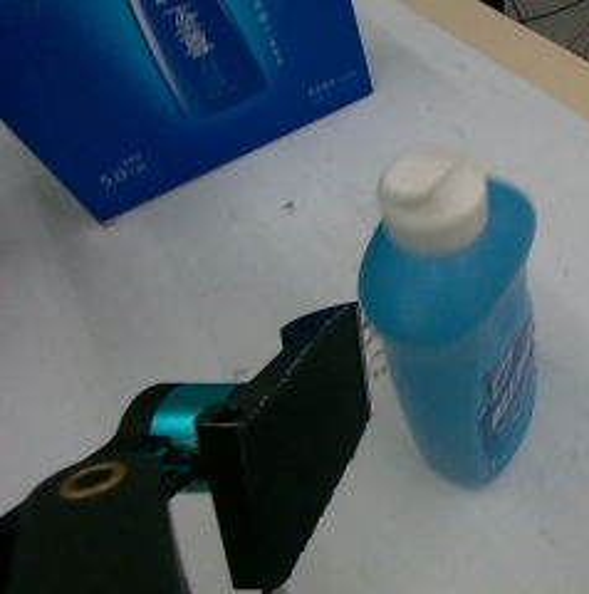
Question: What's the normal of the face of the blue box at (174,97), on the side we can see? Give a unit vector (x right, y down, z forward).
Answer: (0.44, 0.61, -0.66)

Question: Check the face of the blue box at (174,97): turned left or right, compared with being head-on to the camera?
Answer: right

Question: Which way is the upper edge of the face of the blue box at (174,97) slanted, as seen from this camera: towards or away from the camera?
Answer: towards the camera

